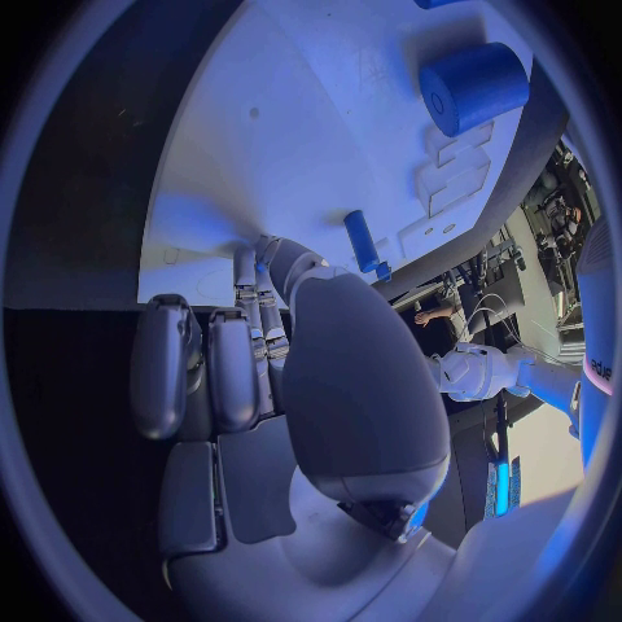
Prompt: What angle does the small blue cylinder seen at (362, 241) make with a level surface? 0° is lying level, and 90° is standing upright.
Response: 84 degrees

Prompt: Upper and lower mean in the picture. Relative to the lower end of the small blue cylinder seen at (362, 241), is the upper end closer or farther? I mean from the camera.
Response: farther

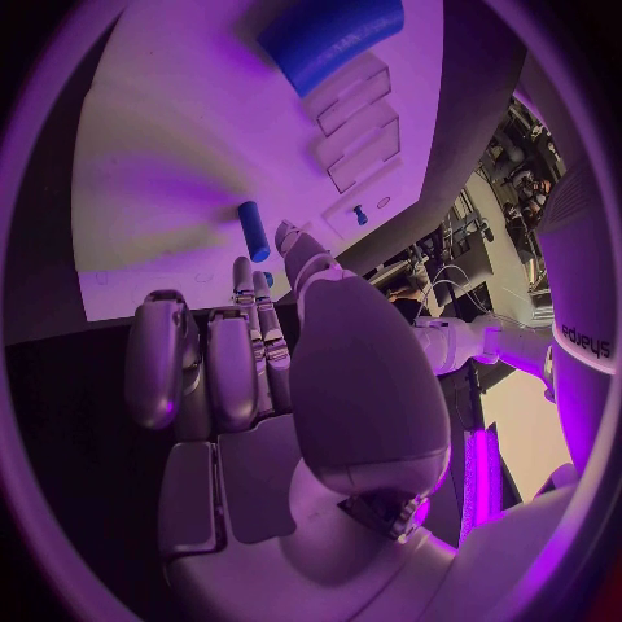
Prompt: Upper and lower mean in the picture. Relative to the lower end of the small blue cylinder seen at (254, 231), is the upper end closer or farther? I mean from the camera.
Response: farther

